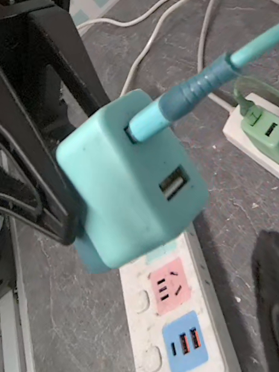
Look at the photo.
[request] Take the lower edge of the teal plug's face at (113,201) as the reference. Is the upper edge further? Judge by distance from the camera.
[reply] no
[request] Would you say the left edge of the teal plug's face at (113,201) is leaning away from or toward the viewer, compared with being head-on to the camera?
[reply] away from the viewer
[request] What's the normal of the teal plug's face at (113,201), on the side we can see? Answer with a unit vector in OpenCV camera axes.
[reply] x=-0.54, y=0.46, z=-0.71
